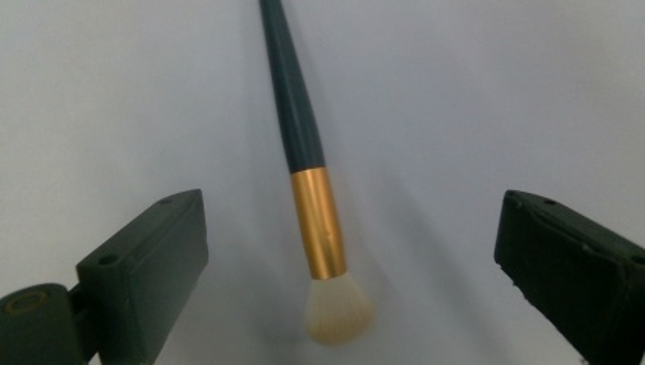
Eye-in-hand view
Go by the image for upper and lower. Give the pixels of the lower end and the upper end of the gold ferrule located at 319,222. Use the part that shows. 329,278 and 309,169
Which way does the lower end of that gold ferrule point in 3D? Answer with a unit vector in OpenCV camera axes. (0.18, 0.98, -0.06)
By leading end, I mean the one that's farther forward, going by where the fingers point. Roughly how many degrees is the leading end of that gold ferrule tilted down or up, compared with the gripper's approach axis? 68 degrees up.
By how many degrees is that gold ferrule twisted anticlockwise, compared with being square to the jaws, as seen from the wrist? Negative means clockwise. 12
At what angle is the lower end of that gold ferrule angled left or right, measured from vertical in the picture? 11 degrees right.
